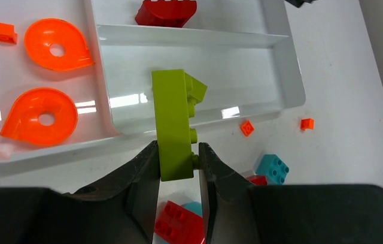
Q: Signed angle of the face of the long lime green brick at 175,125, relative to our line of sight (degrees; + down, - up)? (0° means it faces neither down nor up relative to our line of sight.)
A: 2
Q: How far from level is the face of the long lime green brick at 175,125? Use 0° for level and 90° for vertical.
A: 26 deg
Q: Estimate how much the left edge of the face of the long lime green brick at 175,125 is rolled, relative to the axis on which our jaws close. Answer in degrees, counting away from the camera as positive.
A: -4
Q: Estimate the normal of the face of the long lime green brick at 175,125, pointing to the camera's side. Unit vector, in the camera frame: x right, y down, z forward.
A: [0.06, 0.01, -1.00]
